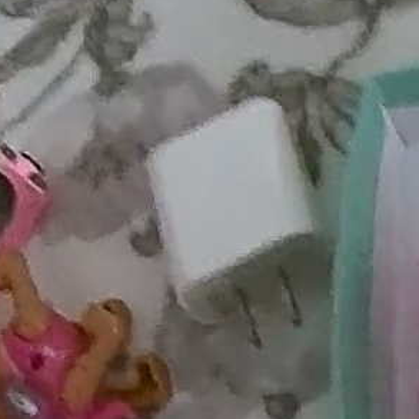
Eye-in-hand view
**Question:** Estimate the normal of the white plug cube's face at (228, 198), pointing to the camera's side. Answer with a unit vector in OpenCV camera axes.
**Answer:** x=-0.37, y=-0.43, z=-0.82

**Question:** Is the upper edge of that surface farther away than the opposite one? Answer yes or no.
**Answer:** yes

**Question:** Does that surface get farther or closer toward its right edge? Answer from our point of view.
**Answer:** closer

